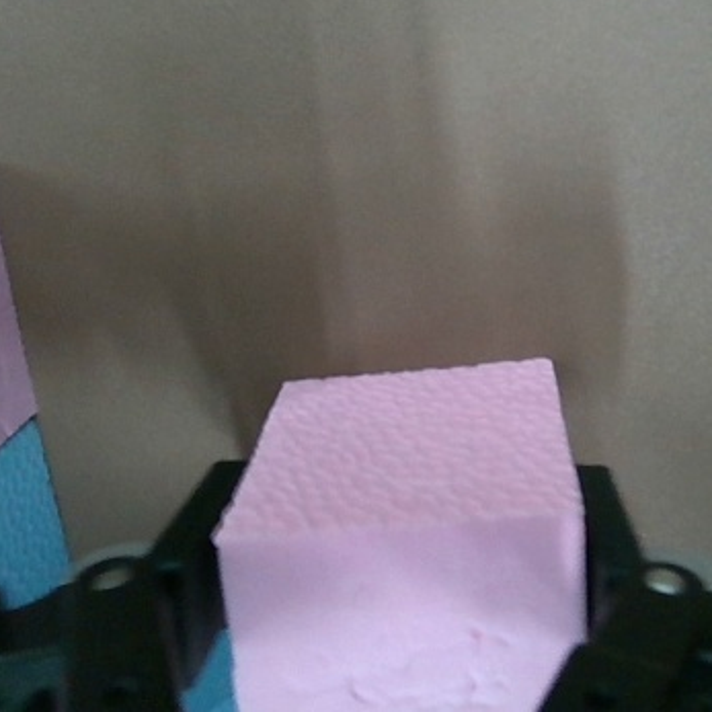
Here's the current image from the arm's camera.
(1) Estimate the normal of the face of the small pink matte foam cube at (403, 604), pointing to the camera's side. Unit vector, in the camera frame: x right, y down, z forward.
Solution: [-0.09, 0.33, -0.94]
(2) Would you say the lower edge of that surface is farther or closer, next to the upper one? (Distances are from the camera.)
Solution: farther
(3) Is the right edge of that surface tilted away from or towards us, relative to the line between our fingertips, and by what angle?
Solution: away by 2 degrees
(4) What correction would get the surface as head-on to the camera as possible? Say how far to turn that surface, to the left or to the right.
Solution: turn it right by 2 degrees
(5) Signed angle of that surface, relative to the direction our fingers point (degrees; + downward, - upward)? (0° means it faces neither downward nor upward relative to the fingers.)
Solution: 5
